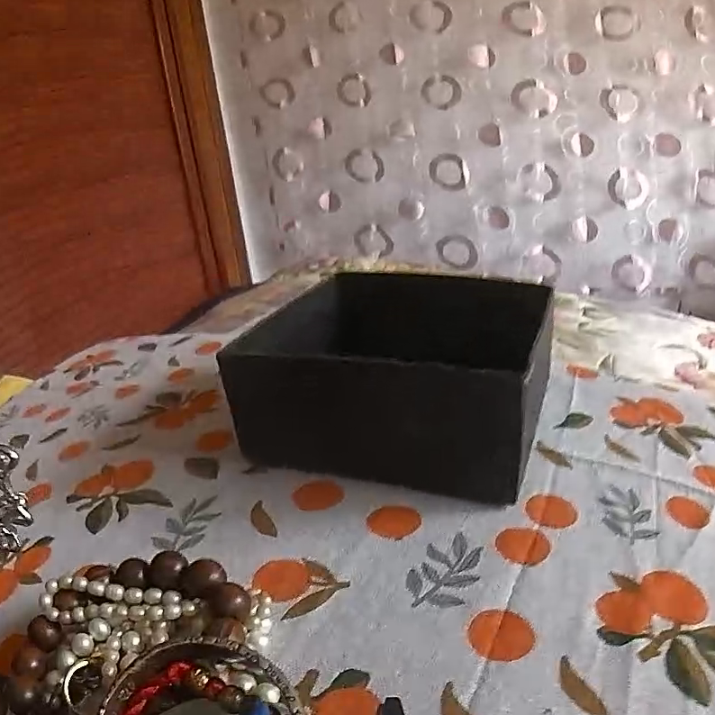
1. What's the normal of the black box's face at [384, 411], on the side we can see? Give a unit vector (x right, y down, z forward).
x=-0.38, y=0.41, z=-0.83
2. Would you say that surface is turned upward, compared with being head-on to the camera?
No
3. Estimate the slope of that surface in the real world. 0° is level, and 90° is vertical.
89°
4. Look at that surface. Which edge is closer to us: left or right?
Right
